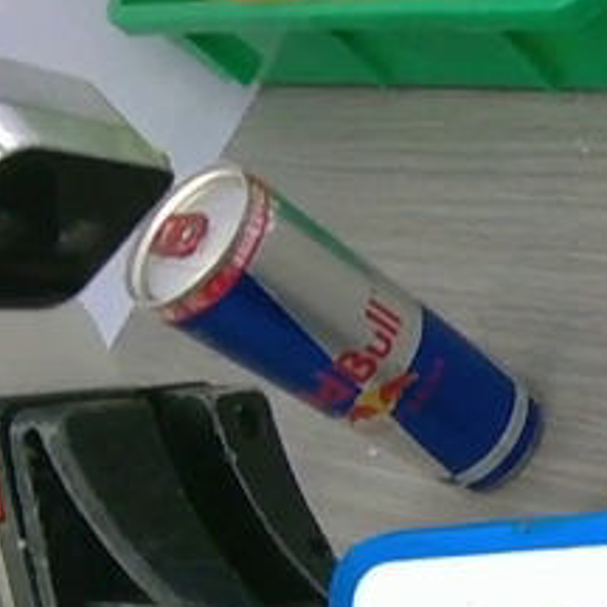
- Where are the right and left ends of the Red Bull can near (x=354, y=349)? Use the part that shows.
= (x=526, y=460) and (x=151, y=218)
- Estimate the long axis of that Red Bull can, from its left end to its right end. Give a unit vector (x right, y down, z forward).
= [0.75, 0.51, 0.43]
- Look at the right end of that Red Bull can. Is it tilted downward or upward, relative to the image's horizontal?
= Down
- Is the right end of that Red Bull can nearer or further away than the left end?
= Further away
